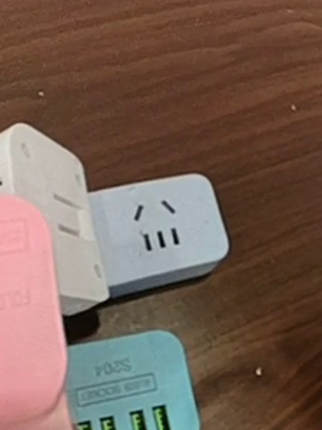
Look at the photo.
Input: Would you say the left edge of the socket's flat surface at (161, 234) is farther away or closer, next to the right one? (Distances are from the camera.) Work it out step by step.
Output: Normal (right, down, forward): [0.15, -0.41, -0.90]
Result: Closer
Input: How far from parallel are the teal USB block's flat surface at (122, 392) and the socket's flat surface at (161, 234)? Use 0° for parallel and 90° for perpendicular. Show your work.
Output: Normal (right, down, forward): [0.14, -0.39, -0.91]
Other normal: [0.15, -0.41, -0.90]
Result: 1 deg
